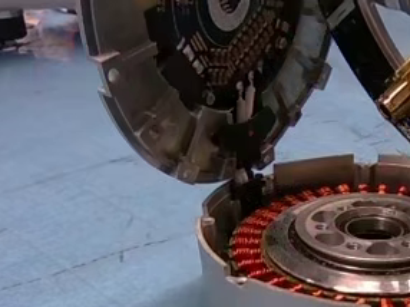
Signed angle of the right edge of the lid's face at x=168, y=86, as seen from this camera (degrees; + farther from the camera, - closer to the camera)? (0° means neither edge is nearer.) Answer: 51
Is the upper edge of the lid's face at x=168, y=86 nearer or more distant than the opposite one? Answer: nearer
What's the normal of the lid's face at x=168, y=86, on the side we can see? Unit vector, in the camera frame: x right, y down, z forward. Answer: x=0.80, y=0.15, z=-0.57
